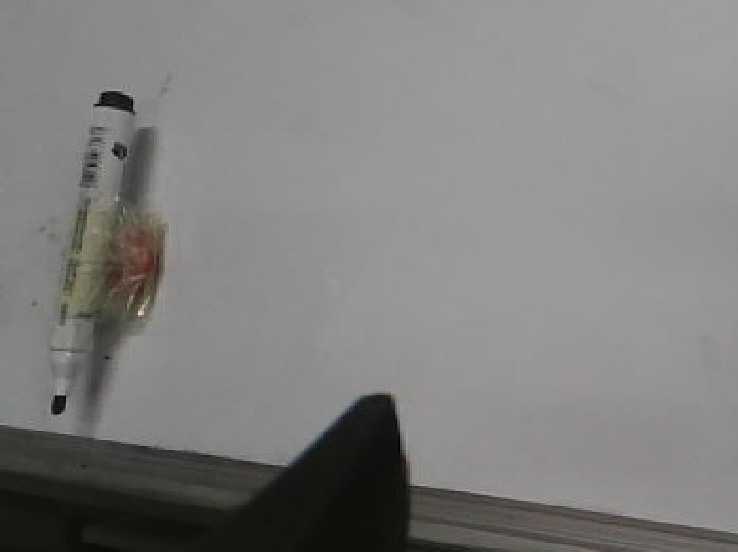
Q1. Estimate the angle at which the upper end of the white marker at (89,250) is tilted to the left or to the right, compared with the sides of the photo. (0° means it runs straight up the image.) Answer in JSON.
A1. {"direction": "right", "degrees": 10}

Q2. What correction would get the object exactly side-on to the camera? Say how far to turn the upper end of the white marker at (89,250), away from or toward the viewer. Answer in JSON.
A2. {"turn": "toward", "degrees": 5}

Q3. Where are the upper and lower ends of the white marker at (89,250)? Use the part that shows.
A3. (117,92) and (59,414)

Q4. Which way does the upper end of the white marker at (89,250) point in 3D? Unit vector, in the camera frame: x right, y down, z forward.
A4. (0.11, -0.99, 0.09)

